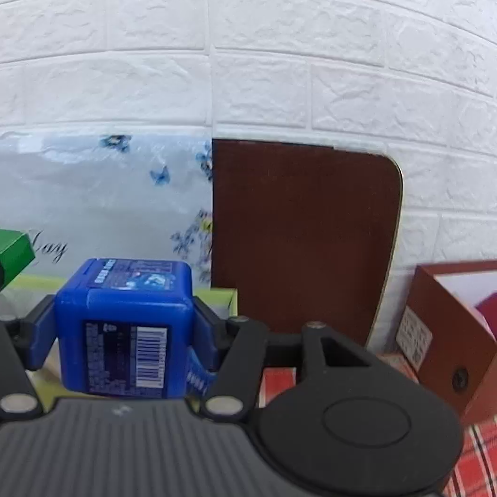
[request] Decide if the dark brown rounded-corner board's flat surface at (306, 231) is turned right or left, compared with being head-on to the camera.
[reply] Right
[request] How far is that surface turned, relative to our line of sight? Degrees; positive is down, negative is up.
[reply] 18
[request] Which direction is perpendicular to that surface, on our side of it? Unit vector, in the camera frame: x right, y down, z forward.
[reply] [0.12, 0.34, -0.93]
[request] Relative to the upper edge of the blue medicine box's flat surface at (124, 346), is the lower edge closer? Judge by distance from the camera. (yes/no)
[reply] No
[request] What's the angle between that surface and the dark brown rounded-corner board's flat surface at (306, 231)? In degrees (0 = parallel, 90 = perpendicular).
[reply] 12 deg
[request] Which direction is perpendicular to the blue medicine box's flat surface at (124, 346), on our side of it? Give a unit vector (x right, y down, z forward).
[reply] [0.18, 0.14, -0.97]
